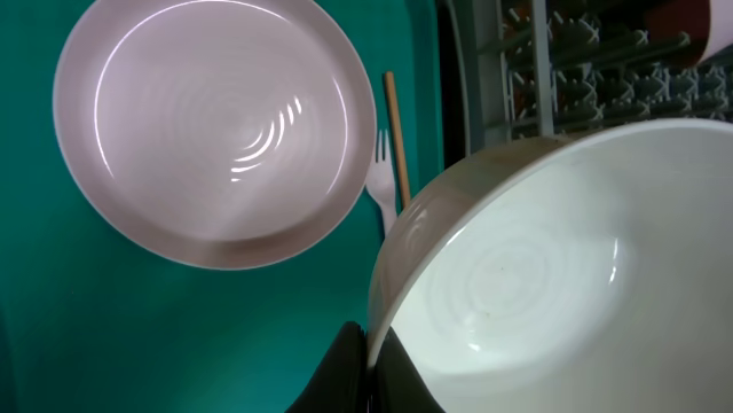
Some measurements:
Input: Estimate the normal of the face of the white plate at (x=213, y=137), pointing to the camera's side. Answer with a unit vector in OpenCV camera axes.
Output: [0.38, 0.06, -0.92]
